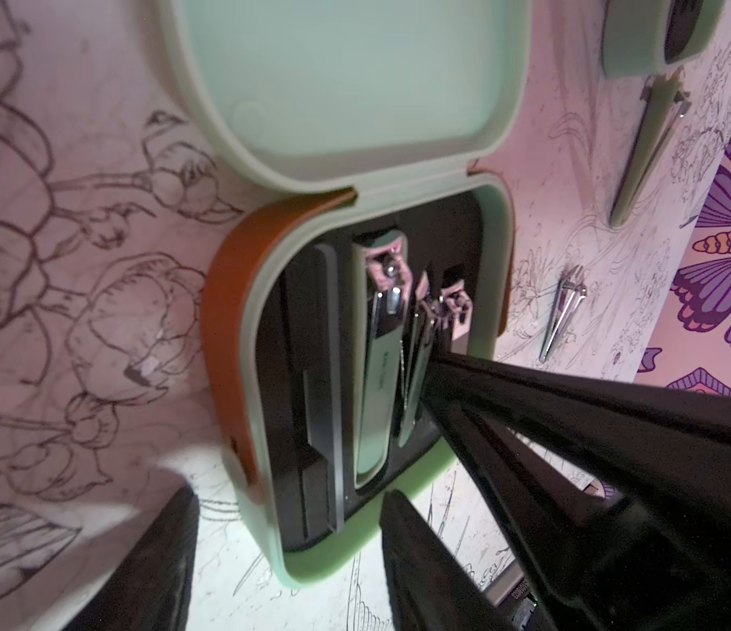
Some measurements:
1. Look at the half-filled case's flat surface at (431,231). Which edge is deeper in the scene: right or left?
right
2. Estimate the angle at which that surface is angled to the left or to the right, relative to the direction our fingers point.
right by 34°
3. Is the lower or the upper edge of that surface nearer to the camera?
upper
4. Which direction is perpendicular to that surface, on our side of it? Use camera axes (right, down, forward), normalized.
[0.70, 0.30, -0.65]
